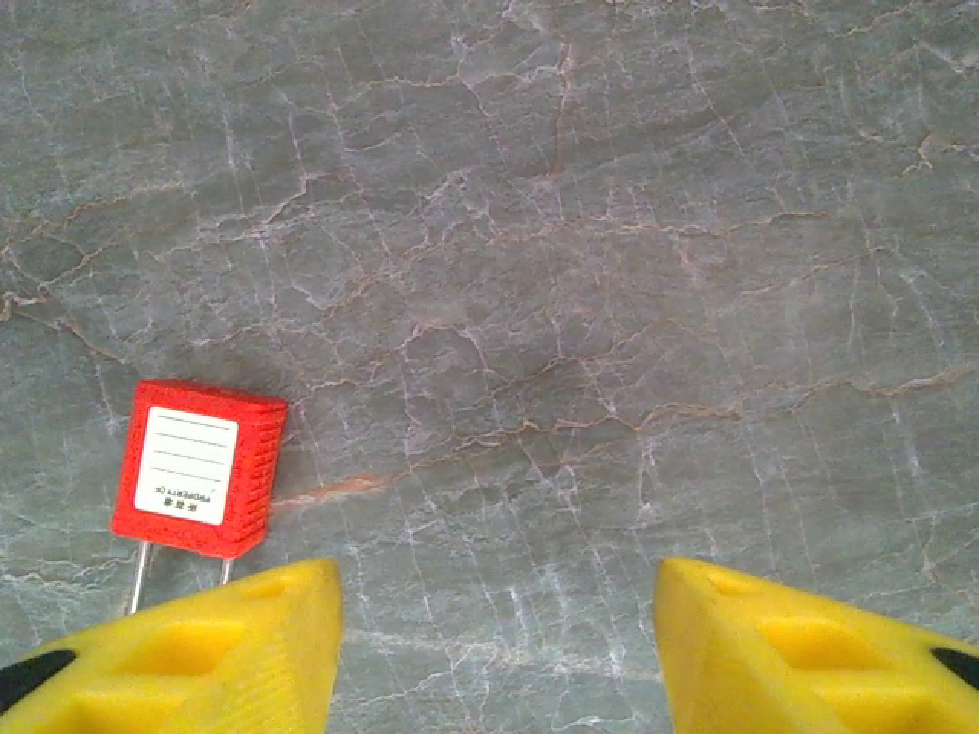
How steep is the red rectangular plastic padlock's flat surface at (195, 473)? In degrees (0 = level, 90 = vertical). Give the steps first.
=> Normal (right, down, forward): [-0.07, 0.00, -1.00]
Up: [-0.08, 0.00, -1.00]
Result: 1°
